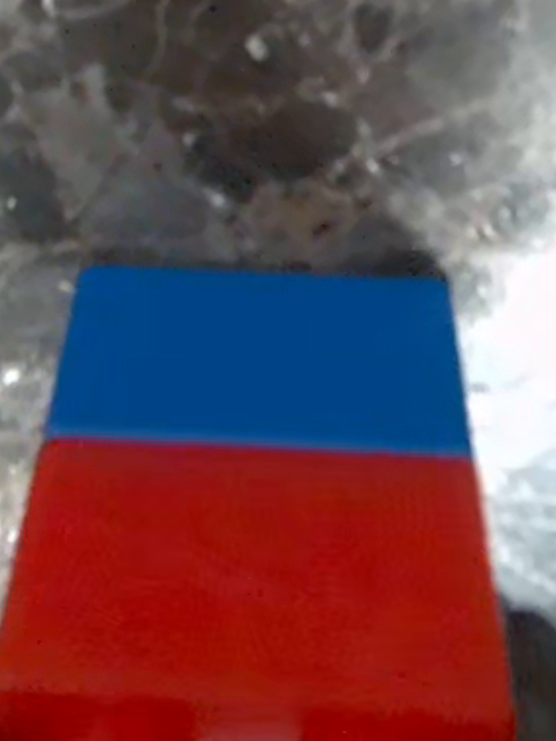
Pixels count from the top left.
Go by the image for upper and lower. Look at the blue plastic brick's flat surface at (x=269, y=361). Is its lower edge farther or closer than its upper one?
Closer
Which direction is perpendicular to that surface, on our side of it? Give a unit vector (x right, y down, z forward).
(0.02, -0.75, -0.67)
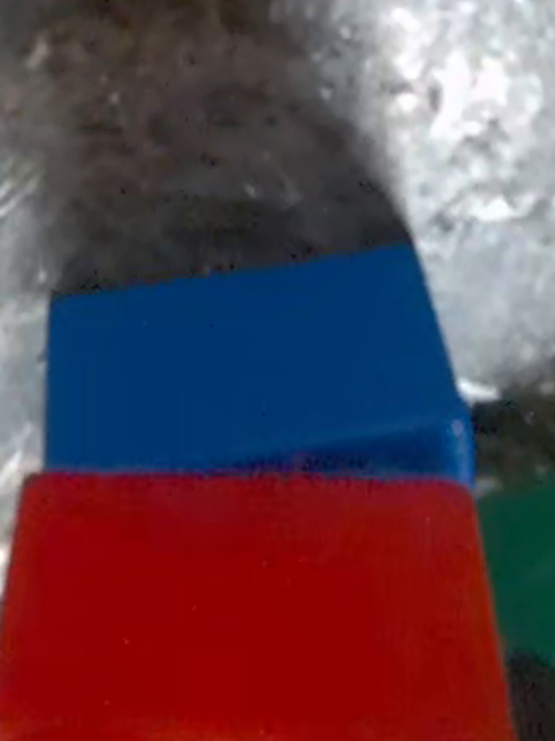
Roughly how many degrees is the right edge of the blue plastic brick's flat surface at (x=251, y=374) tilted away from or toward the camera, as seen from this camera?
7 degrees toward the camera
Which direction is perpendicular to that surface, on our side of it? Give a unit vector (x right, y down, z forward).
(-0.08, -0.64, -0.76)
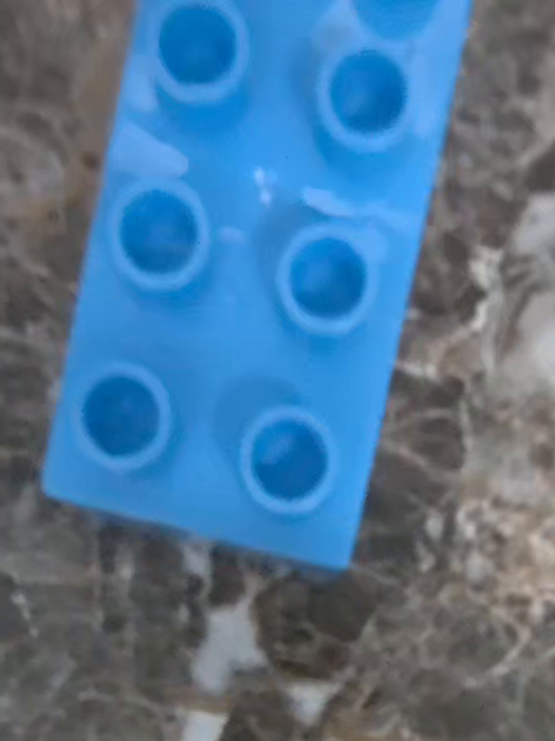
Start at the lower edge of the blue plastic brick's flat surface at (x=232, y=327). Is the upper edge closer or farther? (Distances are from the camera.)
Farther
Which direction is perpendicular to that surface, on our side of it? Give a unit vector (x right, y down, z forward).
(-0.02, -0.26, -0.96)
